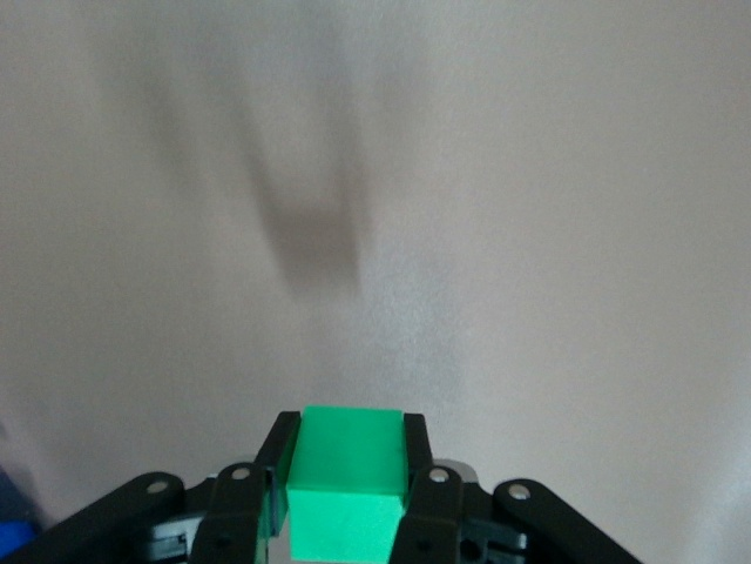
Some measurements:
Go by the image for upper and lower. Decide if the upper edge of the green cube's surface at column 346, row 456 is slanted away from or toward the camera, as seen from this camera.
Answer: Away
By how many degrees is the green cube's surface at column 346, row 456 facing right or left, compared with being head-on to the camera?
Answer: Right by 3°
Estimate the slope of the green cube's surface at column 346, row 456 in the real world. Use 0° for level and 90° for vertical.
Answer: 86°
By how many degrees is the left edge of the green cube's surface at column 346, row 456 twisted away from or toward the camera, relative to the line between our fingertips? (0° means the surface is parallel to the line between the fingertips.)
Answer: Toward by 5°
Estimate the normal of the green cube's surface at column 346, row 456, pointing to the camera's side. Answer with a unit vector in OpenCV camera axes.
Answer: [0.07, -0.91, -0.41]
